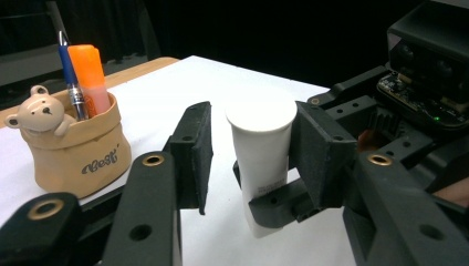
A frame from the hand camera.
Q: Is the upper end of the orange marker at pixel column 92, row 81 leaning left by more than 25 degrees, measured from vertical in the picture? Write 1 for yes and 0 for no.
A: 0
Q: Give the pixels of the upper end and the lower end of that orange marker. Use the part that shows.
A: column 82, row 45 and column 100, row 115
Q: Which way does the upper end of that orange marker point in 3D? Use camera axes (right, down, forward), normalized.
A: (-0.06, -0.94, -0.35)
